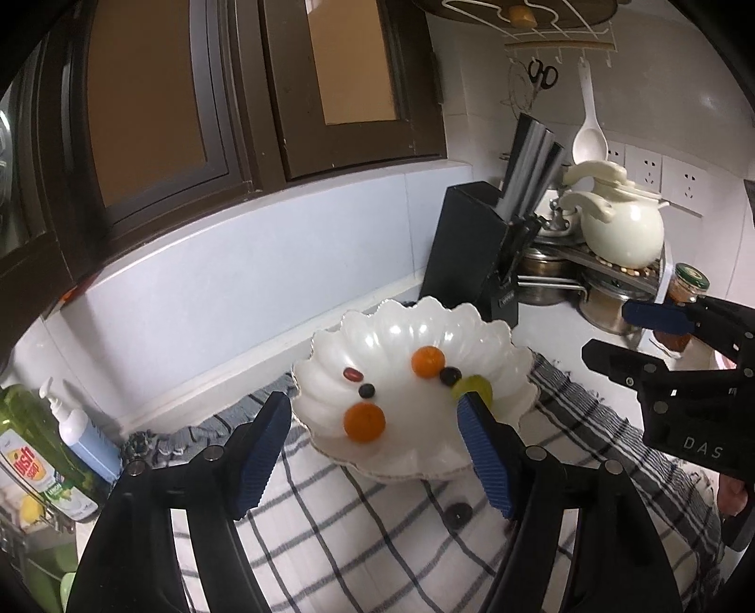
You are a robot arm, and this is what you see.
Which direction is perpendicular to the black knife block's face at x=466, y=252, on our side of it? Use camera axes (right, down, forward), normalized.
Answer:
[-0.81, 0.39, -0.45]
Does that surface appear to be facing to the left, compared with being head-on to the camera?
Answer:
Yes
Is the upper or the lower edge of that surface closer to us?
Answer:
The upper edge
